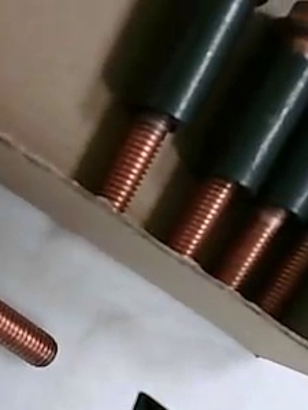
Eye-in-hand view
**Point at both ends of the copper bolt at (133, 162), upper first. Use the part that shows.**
(159, 113) and (110, 208)

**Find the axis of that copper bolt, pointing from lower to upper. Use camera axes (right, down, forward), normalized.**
(0.44, -0.88, 0.18)

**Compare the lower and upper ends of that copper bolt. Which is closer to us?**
lower

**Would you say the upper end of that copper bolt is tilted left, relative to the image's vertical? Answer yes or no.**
no

